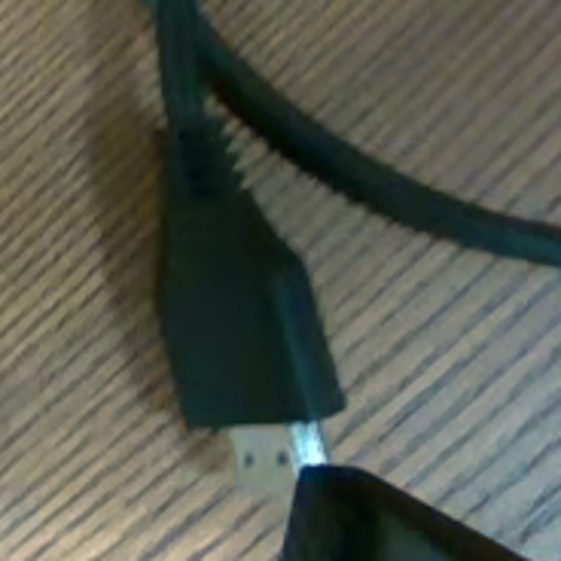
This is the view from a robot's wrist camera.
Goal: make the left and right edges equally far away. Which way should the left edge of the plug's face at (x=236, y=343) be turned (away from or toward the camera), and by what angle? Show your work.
Normal (right, down, forward): x=-0.45, y=0.01, z=-0.89
Result: turn it 29° toward the camera
